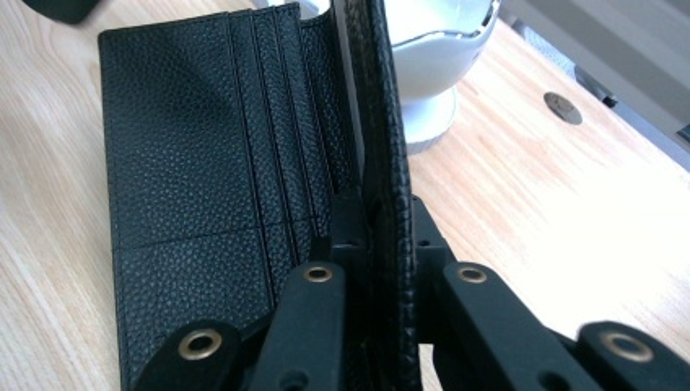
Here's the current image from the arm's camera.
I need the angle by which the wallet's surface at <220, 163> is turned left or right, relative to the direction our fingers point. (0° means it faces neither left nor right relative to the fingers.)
3 degrees right
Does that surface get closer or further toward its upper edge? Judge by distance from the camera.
Further
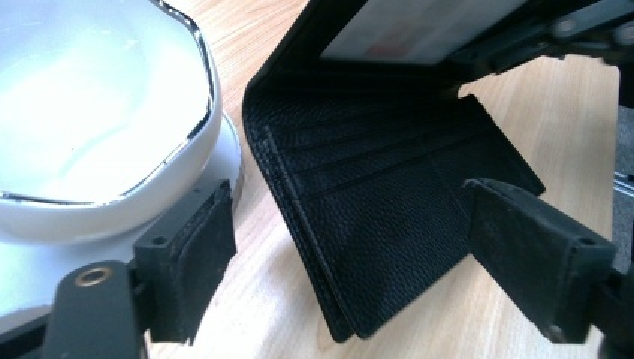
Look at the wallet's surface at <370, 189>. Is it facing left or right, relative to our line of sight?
Right
